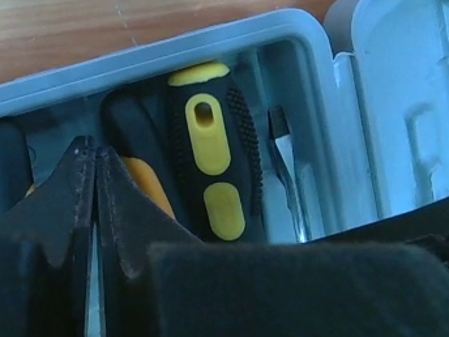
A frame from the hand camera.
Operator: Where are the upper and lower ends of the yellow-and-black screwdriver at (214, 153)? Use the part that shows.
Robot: (197, 64) and (232, 246)
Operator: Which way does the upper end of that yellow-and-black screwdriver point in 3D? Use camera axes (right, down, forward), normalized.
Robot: x=-0.16, y=-0.94, z=-0.30
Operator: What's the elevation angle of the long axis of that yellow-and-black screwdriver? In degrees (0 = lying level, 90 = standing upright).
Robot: 2°
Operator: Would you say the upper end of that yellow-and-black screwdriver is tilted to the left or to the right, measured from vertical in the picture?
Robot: to the left
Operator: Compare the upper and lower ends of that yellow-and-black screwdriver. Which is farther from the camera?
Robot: the lower end
